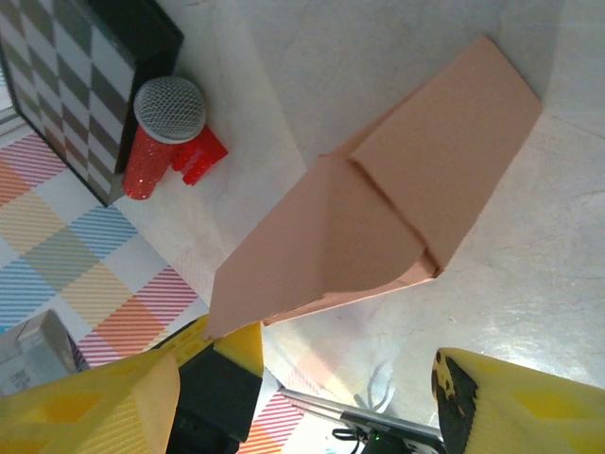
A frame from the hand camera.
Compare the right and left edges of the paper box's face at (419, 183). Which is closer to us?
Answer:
Left
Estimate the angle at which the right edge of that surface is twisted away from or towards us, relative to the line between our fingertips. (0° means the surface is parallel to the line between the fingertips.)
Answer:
25 deg away
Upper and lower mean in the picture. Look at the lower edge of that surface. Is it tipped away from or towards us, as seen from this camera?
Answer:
Towards
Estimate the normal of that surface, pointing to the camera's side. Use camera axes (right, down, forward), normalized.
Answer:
x=0.42, y=-0.30, z=-0.86
